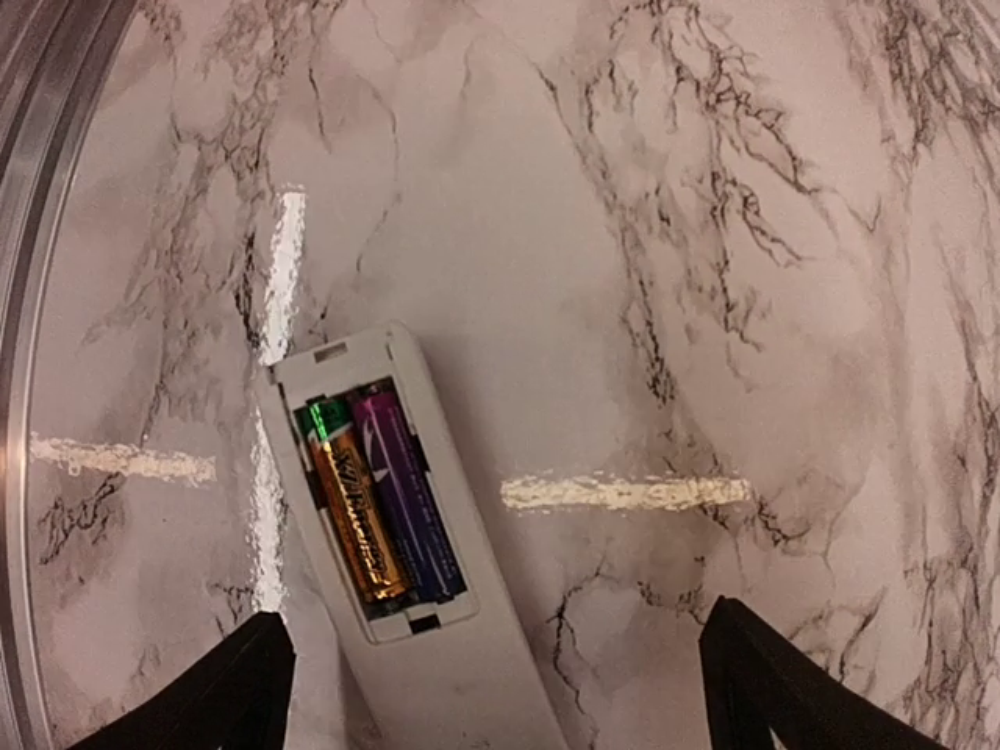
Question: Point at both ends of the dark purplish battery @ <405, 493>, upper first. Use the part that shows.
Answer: <367, 386> and <447, 599>

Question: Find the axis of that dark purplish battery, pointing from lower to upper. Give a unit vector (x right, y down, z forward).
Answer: x=-0.36, y=-0.93, z=0.11

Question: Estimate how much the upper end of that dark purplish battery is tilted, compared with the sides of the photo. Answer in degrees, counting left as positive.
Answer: 21

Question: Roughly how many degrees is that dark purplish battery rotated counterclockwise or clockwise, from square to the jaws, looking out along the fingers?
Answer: counterclockwise by 24°

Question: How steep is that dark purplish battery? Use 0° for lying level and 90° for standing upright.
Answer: 1°

